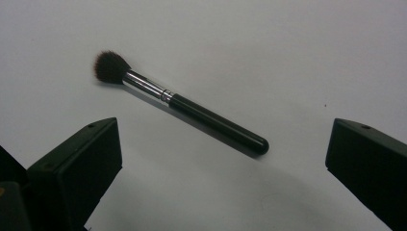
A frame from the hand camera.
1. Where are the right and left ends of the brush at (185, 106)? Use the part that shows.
(268, 149) and (95, 60)
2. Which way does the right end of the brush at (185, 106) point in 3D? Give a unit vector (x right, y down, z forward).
[0.85, 0.44, -0.28]
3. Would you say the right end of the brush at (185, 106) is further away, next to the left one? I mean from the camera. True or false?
false
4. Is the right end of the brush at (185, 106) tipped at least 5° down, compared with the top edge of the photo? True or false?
true
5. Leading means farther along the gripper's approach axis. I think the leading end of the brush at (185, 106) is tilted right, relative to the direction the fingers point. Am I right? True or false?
false
